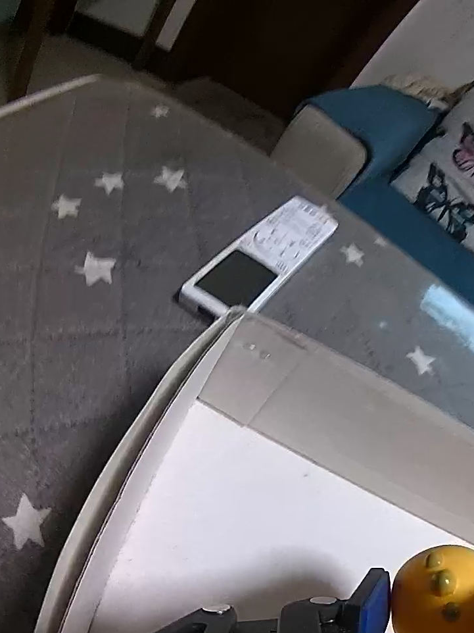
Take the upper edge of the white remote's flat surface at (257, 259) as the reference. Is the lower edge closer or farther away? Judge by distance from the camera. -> closer
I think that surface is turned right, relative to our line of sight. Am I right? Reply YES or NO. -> YES
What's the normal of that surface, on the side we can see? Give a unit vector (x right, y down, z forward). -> [0.29, -0.64, -0.71]
